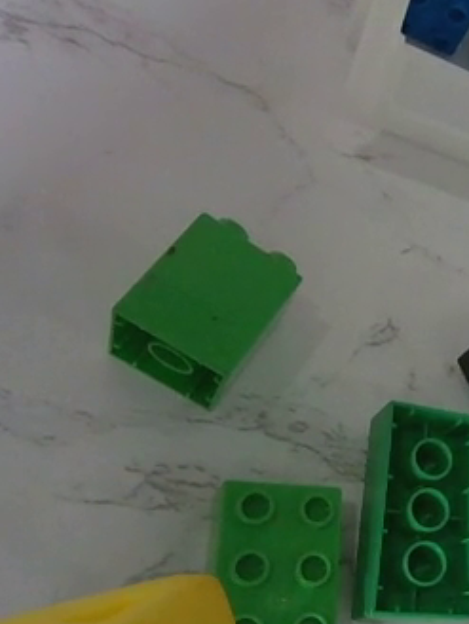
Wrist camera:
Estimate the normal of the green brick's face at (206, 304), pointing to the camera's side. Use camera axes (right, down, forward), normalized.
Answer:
x=0.16, y=-0.39, z=-0.91
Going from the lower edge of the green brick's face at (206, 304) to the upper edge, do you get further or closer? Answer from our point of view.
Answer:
further
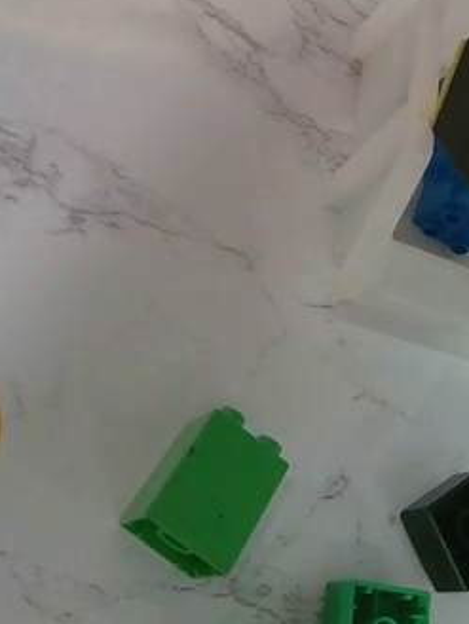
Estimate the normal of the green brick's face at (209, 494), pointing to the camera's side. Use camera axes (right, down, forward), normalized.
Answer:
x=0.36, y=-0.29, z=-0.89
